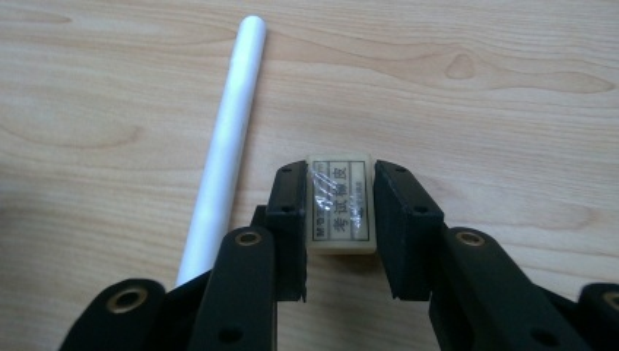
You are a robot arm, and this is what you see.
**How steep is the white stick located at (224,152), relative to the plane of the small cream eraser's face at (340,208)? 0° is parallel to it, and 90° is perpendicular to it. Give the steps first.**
Ends: lower (194,286); upper (255,16)
Axis, upper to lower (right, down, forward): (-0.09, 0.91, -0.40)
Other normal: (-0.03, -0.35, -0.93)
Result: 3°.

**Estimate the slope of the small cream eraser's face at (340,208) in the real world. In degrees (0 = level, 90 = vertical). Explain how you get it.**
Normal (right, down, forward): (-0.03, -0.35, -0.93)
Up: (-0.08, -0.41, -0.91)
Result: 4°.

